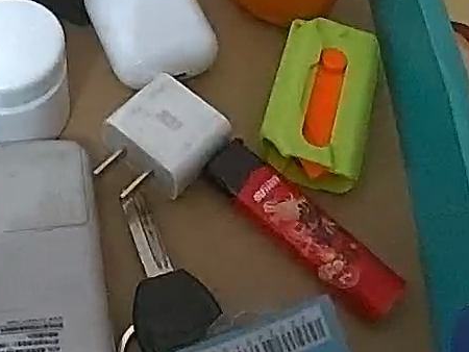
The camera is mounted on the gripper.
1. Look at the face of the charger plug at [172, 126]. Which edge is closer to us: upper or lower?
Lower.
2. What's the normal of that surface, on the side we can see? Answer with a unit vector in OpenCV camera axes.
(0.12, -0.45, -0.88)
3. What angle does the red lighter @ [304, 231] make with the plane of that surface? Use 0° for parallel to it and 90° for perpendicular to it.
0 degrees.
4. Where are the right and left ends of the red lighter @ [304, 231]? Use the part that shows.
[392, 310] and [217, 152]
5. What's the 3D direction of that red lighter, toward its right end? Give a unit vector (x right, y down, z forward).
(0.72, 0.66, -0.23)
